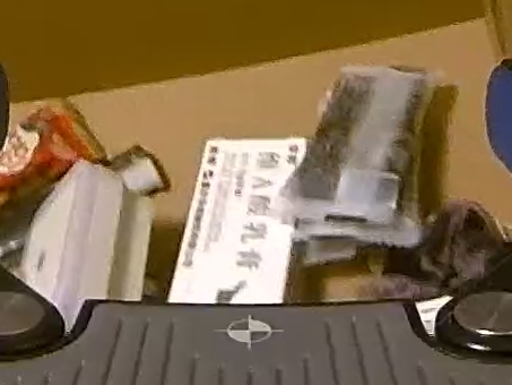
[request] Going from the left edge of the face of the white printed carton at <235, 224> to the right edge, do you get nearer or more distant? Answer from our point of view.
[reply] nearer
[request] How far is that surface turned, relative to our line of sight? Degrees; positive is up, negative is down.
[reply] 29
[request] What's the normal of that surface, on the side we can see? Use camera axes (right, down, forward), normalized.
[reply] [-0.24, -0.51, -0.83]
